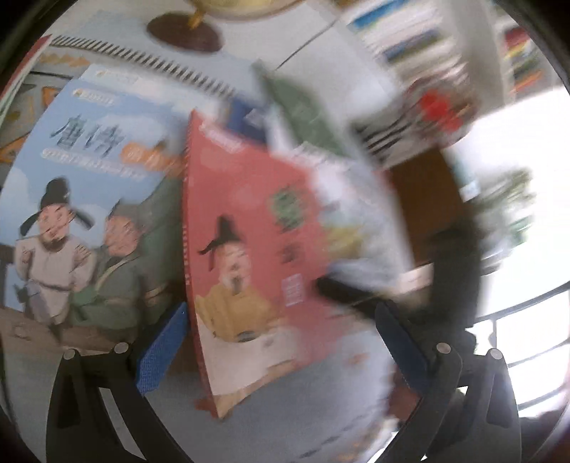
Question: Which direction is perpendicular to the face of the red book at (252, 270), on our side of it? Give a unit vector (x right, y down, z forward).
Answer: [0.76, -0.26, -0.59]

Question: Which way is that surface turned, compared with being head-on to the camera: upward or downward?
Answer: Upward.

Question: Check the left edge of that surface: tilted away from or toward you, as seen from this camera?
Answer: Toward me.

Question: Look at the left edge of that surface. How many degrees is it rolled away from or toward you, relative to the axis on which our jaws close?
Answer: 48° toward me.

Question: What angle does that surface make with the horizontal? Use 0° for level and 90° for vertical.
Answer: 4°.

